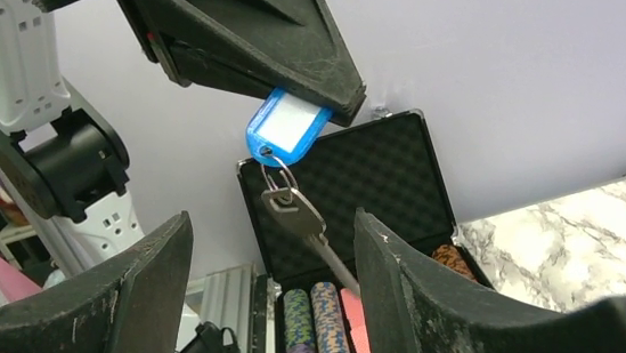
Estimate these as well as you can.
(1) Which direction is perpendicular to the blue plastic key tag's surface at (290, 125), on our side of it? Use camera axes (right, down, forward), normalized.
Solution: (0.00, -0.36, -0.93)
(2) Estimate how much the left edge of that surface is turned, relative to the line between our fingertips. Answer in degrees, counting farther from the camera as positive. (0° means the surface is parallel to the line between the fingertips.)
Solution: 2
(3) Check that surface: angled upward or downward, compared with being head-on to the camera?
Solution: up
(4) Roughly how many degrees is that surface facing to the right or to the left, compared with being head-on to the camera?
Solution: 3° left
